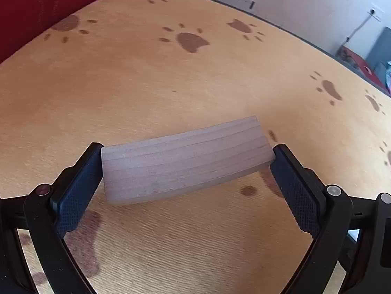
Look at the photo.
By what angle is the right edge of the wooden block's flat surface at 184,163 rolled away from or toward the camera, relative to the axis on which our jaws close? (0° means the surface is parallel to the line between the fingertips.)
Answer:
3° away from the camera
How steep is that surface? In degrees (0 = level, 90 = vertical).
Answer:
14°
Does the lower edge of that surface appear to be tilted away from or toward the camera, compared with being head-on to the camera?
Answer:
toward the camera
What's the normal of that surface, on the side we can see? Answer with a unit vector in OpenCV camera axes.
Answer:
(0.09, -0.37, -0.92)
